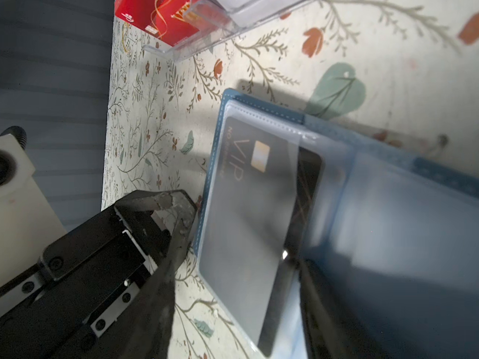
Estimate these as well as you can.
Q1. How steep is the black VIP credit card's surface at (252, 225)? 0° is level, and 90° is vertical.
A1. 5°

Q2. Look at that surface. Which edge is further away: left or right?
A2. the left edge

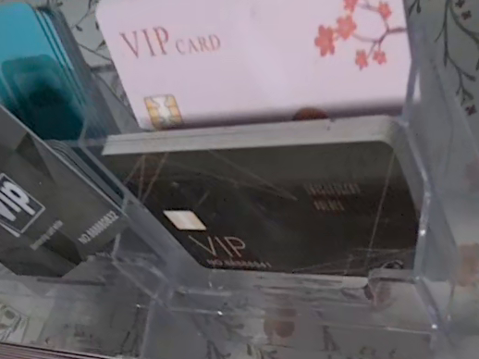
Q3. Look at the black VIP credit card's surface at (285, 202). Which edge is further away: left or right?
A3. the left edge

